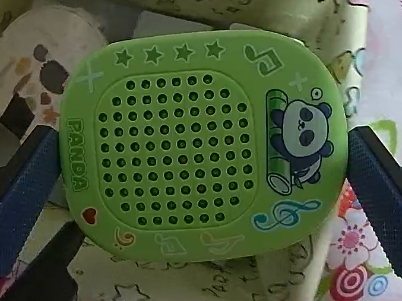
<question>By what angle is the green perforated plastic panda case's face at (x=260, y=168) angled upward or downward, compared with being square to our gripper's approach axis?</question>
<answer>27 deg up.</answer>
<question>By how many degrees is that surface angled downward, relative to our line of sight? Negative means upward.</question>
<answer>9</answer>
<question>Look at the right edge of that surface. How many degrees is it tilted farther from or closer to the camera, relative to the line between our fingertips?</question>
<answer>1 deg closer.</answer>
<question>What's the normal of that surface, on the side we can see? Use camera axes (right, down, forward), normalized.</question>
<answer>x=-0.02, y=0.11, z=-0.99</answer>
